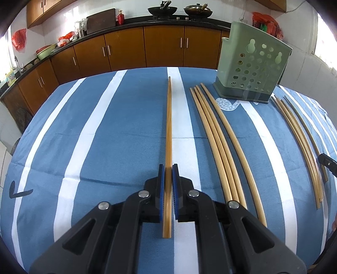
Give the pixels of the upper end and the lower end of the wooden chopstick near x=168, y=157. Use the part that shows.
x=169, y=76 and x=167, y=238

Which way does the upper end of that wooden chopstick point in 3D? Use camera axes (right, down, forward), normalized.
[0.01, -0.78, 0.63]

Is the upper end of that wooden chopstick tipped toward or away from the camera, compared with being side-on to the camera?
Away

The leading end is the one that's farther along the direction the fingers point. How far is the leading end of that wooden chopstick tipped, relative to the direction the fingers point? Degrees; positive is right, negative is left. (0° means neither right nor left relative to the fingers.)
1

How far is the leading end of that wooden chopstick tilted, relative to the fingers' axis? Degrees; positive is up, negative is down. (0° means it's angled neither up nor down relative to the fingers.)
36

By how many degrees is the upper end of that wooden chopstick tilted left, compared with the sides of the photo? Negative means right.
-1

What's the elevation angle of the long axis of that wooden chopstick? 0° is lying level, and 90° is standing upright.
1 degree

